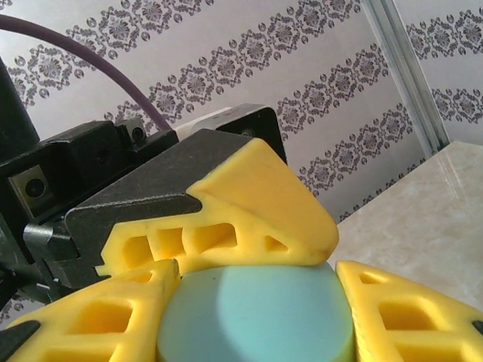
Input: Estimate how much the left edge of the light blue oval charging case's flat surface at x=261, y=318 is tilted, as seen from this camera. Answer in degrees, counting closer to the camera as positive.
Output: -4
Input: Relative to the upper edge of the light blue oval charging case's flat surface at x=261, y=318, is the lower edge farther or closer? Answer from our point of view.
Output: Closer.
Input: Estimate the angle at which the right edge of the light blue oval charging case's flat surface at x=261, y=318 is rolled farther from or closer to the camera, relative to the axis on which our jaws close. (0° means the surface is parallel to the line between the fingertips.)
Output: 3° closer to the camera.
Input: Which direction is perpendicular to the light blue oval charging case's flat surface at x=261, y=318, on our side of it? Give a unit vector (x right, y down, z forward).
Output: [-0.06, -0.95, -0.32]
